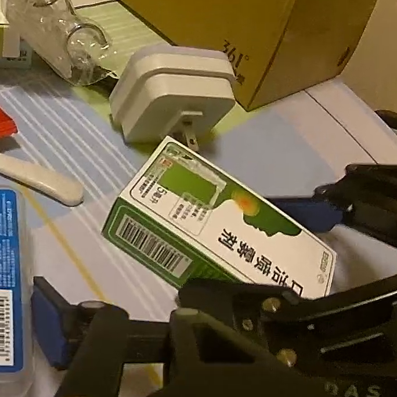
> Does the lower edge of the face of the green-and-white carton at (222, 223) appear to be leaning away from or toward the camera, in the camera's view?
toward
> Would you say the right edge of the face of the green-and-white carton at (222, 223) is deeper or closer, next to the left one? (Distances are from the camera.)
deeper
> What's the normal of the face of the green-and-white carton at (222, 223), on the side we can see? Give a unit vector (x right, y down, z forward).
x=0.39, y=-0.61, z=-0.69
